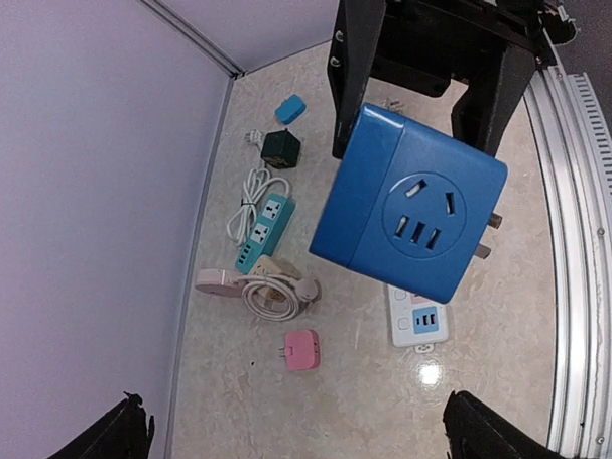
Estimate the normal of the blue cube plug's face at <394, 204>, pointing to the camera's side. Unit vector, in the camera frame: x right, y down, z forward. x=-0.11, y=0.24, z=-0.96
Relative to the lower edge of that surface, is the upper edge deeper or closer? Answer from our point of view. Closer.
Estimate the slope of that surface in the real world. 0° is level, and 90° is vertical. 42 degrees.
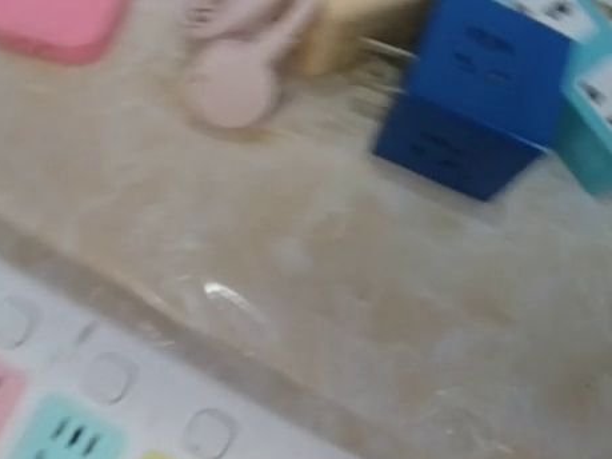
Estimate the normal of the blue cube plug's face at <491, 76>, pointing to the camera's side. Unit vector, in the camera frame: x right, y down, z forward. x=0.15, y=-0.29, z=-0.94
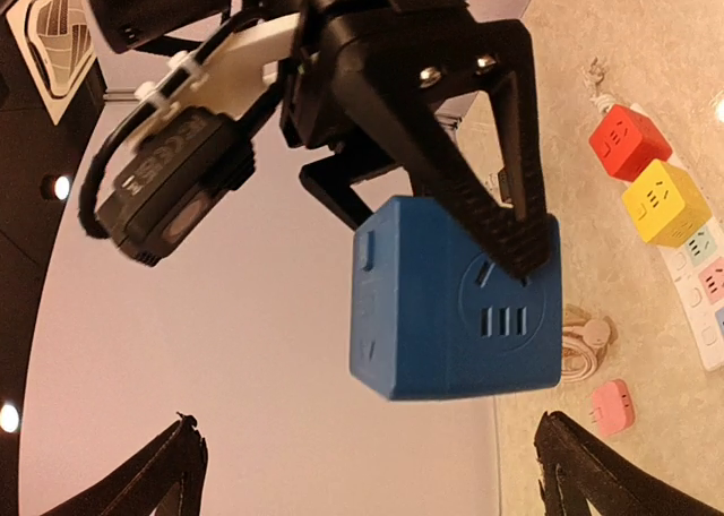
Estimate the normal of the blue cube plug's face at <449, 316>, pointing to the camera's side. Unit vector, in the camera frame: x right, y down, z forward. x=0.20, y=-0.09, z=-0.98
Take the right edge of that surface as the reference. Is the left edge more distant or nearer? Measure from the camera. Nearer.
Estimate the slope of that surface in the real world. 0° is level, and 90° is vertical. 90 degrees.
